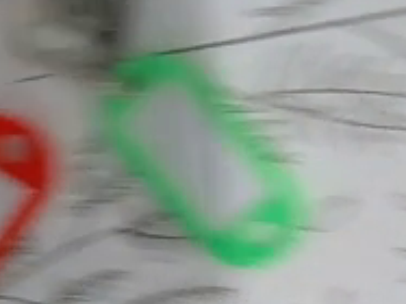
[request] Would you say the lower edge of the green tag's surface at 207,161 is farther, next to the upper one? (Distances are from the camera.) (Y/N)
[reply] Y
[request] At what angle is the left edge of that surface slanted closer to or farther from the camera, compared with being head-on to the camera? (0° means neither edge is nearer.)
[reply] farther from the camera by 3°
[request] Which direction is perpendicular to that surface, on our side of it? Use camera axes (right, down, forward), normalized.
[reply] x=-0.06, y=0.22, z=-0.97
